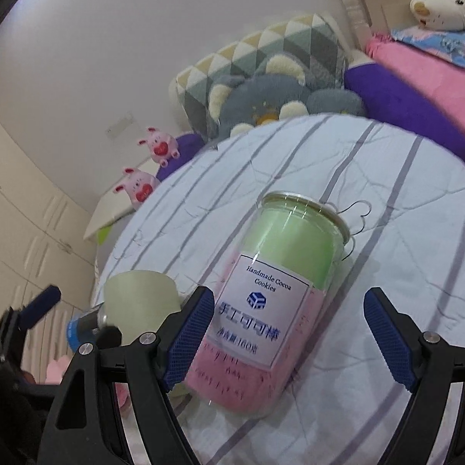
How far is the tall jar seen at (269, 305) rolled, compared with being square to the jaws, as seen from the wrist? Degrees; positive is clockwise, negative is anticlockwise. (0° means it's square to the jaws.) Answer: 25
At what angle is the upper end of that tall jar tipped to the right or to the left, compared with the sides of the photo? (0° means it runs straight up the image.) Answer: right by 21 degrees
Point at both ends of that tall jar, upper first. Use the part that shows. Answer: (309, 198) and (227, 409)
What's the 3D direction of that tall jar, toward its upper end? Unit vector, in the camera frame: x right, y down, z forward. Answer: [0.42, -0.87, 0.25]
